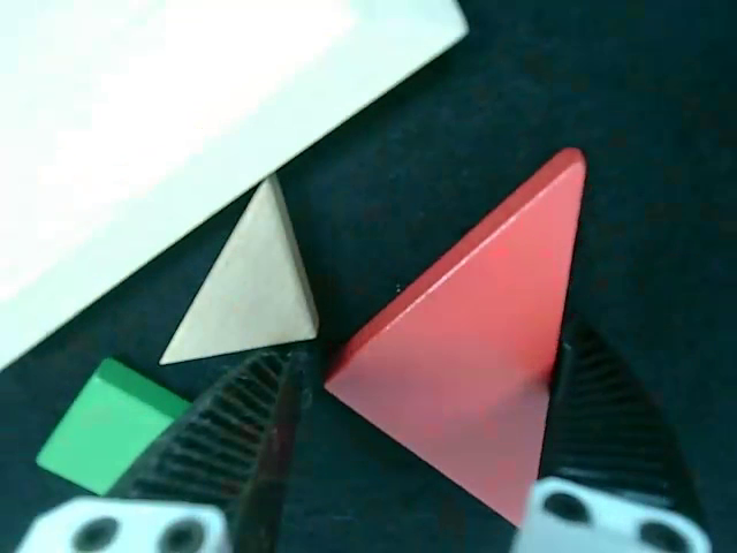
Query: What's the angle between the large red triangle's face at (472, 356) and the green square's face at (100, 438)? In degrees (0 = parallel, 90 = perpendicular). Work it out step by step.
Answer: Normal (right, down, forward): (-0.02, 0.49, -0.87)
Other normal: (-0.02, 0.46, -0.89)
Result: 2 deg
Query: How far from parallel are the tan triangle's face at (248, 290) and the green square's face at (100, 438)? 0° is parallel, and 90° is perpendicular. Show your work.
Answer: Normal (right, down, forward): (-0.10, 0.47, -0.88)
Other normal: (-0.02, 0.46, -0.89)
Result: 5 deg
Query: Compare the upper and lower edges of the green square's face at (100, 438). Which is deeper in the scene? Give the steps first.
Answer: Normal (right, down, forward): (-0.02, 0.46, -0.89)
Result: Lower
